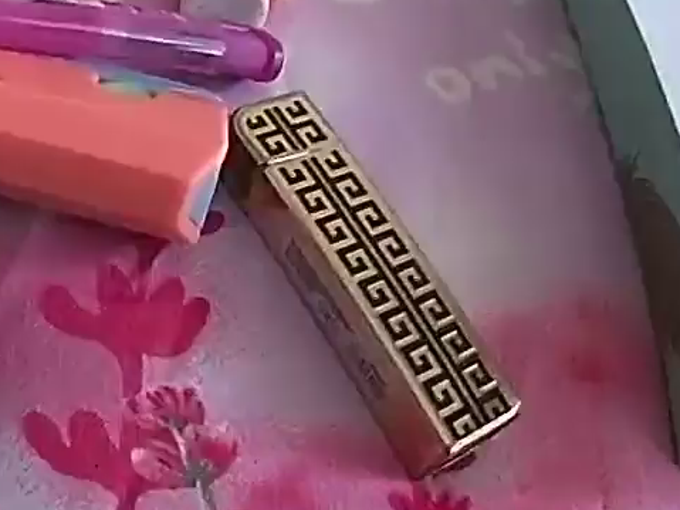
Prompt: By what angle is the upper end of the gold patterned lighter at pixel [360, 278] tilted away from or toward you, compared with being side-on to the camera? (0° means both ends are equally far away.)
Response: 19 degrees away.

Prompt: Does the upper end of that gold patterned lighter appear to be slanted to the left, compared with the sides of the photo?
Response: Yes.

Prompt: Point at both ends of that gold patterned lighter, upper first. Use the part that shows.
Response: [244, 105] and [466, 457]

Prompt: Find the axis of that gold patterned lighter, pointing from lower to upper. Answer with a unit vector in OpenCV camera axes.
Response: [-0.51, -0.79, 0.34]

